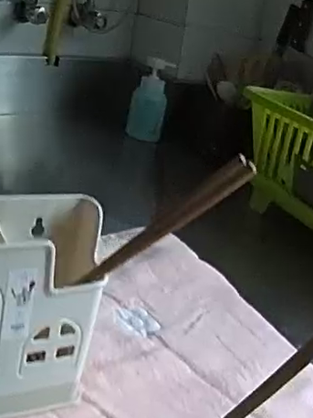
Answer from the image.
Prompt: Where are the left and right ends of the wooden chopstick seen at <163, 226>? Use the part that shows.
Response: <72, 289> and <251, 162>

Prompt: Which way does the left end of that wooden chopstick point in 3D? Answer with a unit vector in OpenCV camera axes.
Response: x=-0.76, y=0.55, z=0.34

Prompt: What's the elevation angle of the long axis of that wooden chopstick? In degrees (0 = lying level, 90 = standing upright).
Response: 53°

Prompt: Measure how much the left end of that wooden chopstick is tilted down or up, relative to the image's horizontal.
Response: down by 35°

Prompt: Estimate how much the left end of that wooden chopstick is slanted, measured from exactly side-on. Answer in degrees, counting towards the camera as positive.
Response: -21

